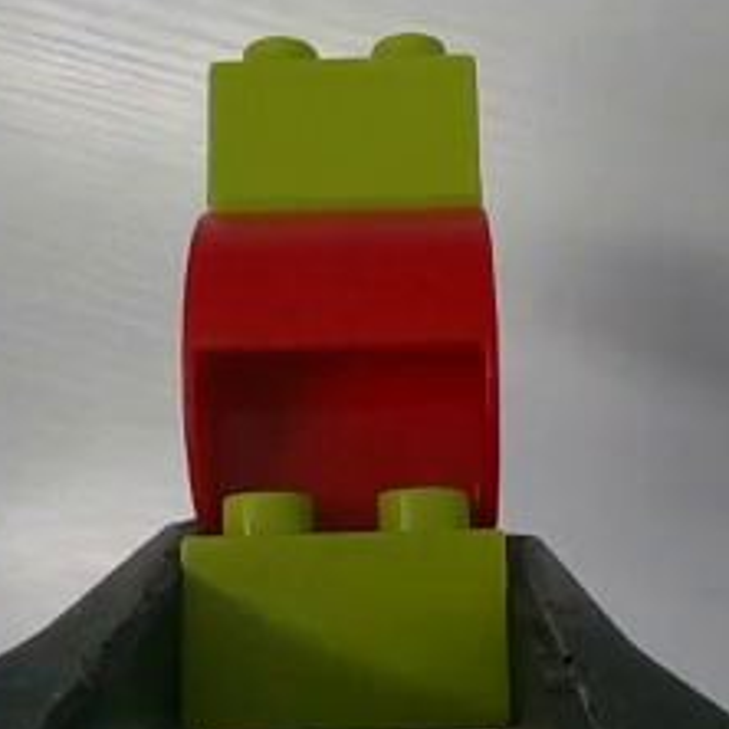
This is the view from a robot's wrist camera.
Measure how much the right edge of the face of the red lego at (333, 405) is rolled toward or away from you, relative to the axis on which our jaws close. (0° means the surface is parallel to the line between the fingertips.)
away from me by 1°

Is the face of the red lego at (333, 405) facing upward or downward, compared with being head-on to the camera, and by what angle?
upward by 1°

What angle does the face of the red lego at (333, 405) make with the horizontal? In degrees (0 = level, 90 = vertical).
15°

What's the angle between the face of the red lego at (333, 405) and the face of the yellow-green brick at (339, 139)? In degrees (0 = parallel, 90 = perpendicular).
14°

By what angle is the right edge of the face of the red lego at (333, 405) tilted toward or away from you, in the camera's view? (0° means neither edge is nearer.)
toward me by 2°

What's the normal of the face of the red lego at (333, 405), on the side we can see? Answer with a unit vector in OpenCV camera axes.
[-0.02, -0.05, -1.00]

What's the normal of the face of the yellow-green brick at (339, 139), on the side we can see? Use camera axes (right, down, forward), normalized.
[-0.04, -0.30, -0.95]

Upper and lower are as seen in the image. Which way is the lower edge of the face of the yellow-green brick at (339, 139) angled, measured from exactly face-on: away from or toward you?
toward me

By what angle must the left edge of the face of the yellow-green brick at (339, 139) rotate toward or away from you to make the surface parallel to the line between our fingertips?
0°

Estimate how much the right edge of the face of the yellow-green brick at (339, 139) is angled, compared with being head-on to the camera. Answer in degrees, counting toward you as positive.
4

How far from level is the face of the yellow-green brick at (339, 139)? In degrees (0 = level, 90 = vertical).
22°

